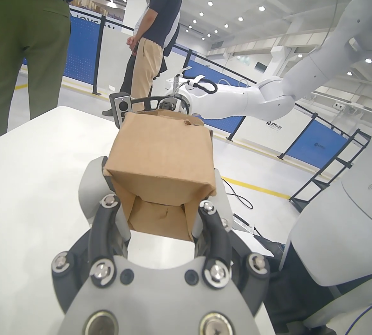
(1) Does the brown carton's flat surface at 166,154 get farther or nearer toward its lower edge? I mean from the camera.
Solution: nearer
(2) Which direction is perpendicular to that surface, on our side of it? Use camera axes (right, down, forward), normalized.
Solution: x=0.18, y=-0.57, z=-0.80
